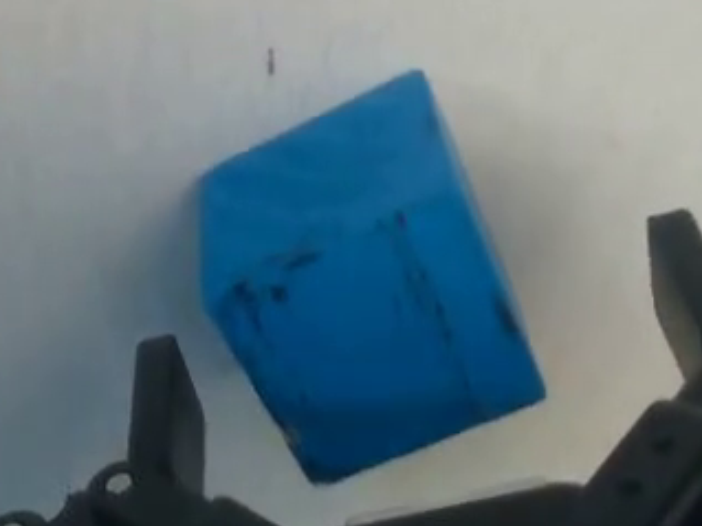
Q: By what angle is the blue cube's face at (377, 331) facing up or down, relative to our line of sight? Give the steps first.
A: Normal (right, down, forward): x=0.06, y=0.46, z=-0.89
Result: 30° down
